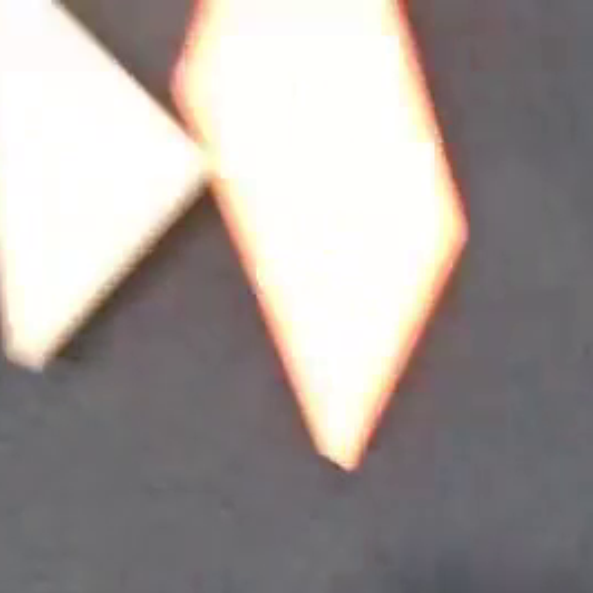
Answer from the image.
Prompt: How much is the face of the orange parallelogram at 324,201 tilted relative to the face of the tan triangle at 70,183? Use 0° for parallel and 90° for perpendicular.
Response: 2 degrees

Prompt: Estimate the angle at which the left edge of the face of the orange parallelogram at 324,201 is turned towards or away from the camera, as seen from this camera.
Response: 5 degrees towards

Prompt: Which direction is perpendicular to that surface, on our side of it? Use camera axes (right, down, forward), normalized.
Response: [0.06, 0.12, -0.99]

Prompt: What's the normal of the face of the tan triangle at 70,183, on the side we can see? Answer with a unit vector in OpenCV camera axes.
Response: [0.03, 0.10, -0.99]

